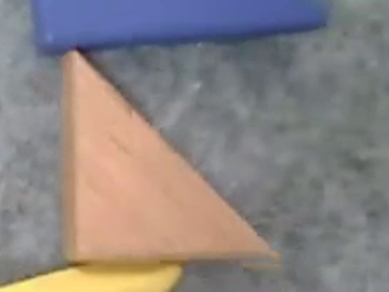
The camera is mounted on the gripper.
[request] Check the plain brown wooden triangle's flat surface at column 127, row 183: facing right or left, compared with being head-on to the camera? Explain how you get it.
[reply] Normal (right, down, forward): x=0.36, y=-0.03, z=-0.93
Result: right
